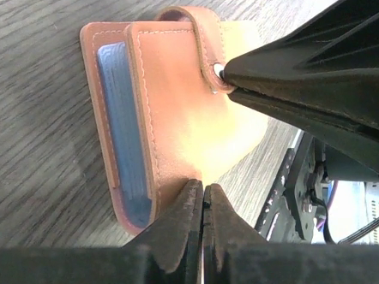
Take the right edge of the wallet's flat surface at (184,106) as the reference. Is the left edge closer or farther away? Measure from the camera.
closer
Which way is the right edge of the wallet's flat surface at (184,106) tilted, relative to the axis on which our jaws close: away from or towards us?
away from us
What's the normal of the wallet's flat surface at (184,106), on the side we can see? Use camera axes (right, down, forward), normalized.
[0.82, -0.01, -0.57]
